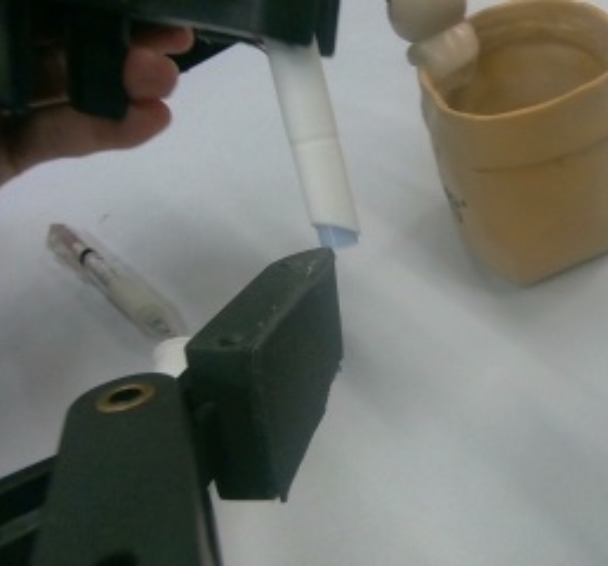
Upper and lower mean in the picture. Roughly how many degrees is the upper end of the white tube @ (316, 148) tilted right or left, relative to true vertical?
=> 17° right.
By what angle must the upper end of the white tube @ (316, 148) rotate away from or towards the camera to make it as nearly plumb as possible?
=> Turn it 35° towards the camera.
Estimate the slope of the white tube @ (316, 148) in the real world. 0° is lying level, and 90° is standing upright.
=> 52°.
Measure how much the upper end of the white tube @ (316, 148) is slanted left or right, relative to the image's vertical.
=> 14° left.
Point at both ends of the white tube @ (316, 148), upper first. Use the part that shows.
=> (289, 38) and (340, 246)
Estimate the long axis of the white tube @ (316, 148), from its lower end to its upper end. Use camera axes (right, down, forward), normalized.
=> [-0.24, -0.96, -0.11]
